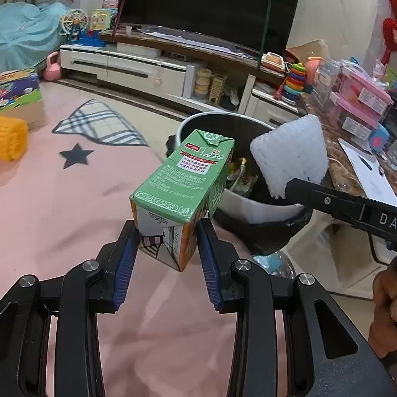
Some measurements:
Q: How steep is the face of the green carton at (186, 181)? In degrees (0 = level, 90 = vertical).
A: 8°
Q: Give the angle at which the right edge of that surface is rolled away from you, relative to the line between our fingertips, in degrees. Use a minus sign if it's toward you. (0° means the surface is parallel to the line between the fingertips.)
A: 0
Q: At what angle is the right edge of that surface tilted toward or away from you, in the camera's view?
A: Away by 7°
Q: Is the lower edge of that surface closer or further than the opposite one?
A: Closer
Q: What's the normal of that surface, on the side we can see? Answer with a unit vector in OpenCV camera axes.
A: (0.11, -0.70, -0.71)
